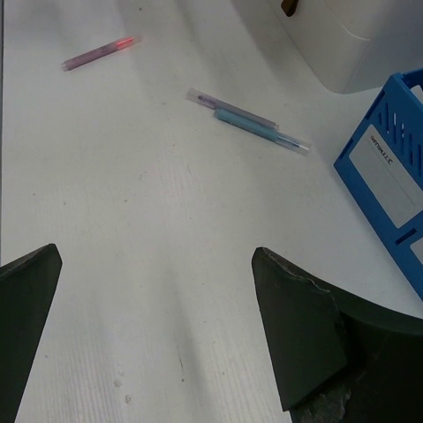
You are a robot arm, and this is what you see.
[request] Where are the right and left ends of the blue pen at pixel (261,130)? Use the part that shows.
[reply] (309,150) and (215,111)
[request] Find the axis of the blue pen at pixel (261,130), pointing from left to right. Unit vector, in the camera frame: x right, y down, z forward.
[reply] (0.89, 0.43, -0.13)
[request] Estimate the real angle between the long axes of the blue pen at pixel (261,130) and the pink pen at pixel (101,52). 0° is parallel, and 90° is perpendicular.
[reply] 60°
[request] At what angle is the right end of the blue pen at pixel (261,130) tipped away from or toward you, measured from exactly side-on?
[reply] 6° toward me
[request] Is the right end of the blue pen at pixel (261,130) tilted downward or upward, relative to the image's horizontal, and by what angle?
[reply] 22° downward
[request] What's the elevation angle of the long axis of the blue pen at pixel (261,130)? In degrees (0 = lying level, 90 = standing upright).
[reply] 1°
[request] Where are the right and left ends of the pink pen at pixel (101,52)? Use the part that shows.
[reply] (140,37) and (62,67)
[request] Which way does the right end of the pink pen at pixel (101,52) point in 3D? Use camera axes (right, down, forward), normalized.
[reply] (0.83, -0.46, 0.33)
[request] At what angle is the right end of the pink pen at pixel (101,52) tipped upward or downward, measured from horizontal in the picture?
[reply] 21° upward
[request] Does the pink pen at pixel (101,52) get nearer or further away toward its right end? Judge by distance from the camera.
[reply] further away
